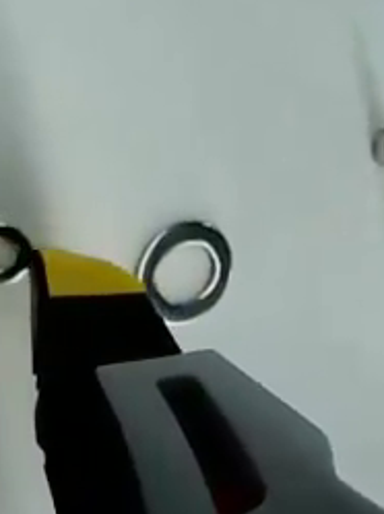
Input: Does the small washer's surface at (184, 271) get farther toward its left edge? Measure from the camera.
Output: Nope
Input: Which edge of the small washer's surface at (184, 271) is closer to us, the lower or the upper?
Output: Upper
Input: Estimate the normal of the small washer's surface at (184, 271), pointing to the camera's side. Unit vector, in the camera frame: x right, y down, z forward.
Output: x=0.46, y=0.22, z=-0.86
